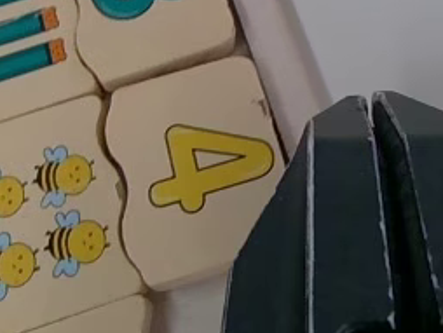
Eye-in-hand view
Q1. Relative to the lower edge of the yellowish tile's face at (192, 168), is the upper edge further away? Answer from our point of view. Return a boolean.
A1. True

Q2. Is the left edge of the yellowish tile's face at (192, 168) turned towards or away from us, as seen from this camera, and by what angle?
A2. Away from us by 10°

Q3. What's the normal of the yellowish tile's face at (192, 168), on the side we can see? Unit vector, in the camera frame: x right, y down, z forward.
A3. [-0.12, -0.30, -0.95]

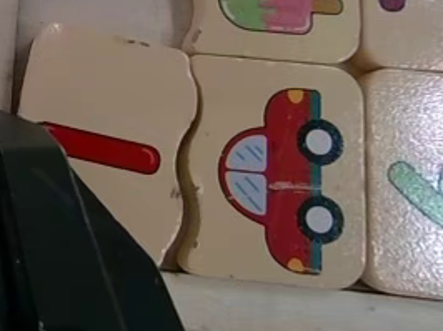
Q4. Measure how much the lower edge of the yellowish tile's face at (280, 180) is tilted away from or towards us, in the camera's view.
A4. Towards us by 4°

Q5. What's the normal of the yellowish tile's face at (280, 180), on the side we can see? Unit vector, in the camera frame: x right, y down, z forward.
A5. [0.37, -0.08, -0.93]

